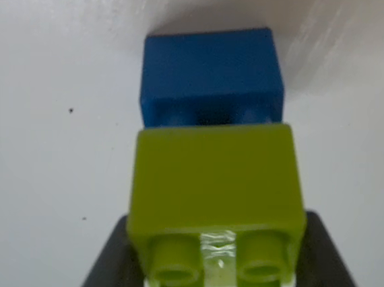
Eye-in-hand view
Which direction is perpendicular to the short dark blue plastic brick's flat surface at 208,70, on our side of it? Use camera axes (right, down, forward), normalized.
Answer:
x=-0.04, y=-0.52, z=-0.85
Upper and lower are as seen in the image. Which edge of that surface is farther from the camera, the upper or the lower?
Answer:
upper
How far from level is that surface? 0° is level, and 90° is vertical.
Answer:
85 degrees
